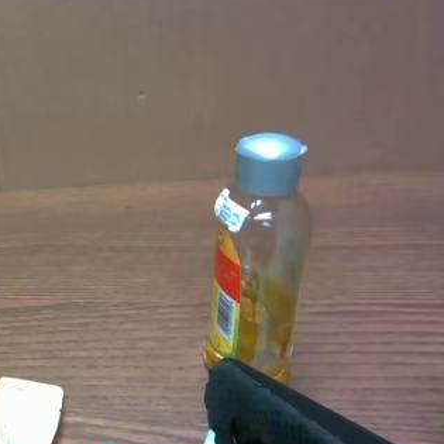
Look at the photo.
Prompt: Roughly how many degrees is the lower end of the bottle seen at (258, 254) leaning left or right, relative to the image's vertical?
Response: 7 degrees left

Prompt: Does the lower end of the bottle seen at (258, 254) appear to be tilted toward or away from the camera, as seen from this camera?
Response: Away

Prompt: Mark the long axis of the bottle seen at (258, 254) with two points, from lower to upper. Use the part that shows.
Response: (243, 376) and (272, 133)

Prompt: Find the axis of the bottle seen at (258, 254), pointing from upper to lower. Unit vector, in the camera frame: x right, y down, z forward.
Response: x=-0.07, y=0.92, z=0.38

